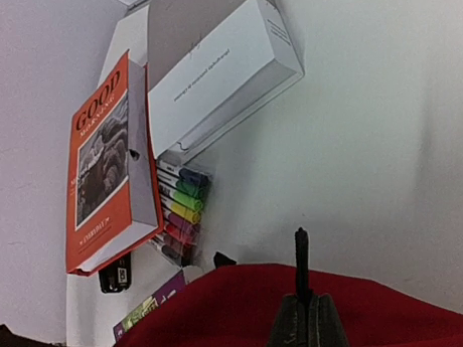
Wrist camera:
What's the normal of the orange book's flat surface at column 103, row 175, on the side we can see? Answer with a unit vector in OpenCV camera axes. [-0.68, -0.26, -0.68]
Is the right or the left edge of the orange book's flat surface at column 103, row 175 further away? the left edge
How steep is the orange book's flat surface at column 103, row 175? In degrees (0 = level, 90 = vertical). 6°
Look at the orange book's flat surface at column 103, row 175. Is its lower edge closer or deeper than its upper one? closer
